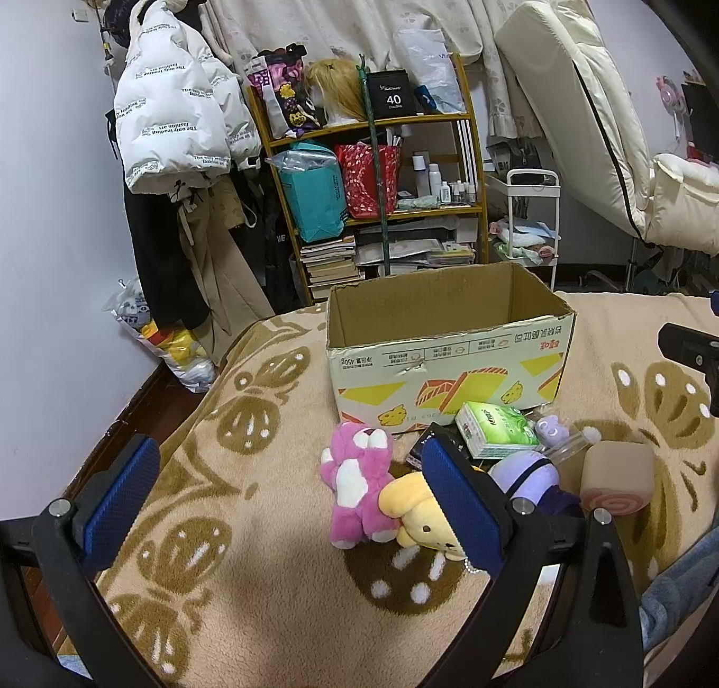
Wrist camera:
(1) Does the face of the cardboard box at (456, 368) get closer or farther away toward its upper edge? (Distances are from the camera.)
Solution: closer
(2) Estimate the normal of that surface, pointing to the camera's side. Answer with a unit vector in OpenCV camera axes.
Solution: (0.07, 0.56, -0.82)
